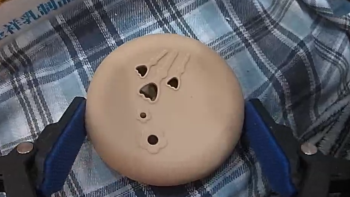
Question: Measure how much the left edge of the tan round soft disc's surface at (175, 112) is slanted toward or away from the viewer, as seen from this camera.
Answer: toward by 3°

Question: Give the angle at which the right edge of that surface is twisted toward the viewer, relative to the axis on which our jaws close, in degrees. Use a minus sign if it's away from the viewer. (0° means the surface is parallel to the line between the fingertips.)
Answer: 1

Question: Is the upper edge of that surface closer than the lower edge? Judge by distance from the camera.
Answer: no

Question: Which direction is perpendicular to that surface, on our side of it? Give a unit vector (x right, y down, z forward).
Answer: [0.05, -0.29, -0.96]

